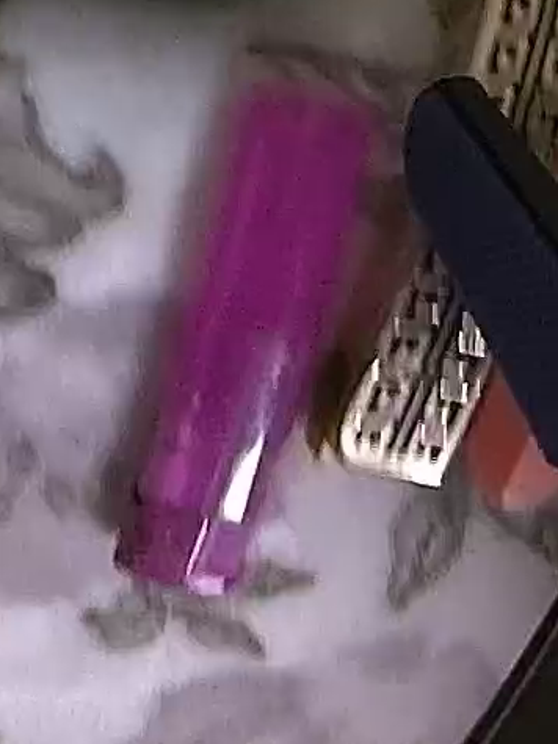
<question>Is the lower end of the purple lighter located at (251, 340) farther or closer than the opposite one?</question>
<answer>farther</answer>
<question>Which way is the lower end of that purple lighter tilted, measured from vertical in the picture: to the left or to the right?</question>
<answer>left</answer>
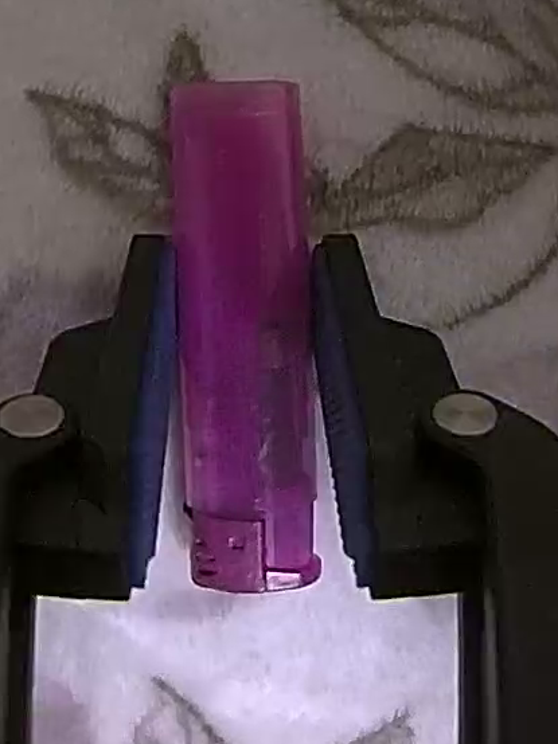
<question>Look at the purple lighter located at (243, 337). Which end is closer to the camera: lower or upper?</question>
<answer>upper</answer>
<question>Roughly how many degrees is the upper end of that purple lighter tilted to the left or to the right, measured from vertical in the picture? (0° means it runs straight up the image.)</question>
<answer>left by 3 deg</answer>
